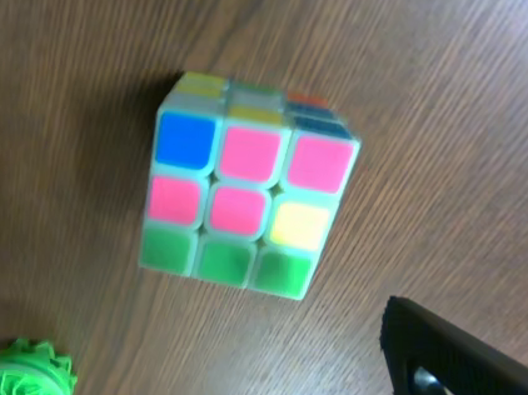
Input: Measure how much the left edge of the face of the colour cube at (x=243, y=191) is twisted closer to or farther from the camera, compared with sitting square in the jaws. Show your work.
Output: Normal (right, down, forward): (0.07, 0.45, -0.89)
Line between the fingertips: (0.97, 0.00, 0.23)
Result: Farther from the camera by 8 degrees.
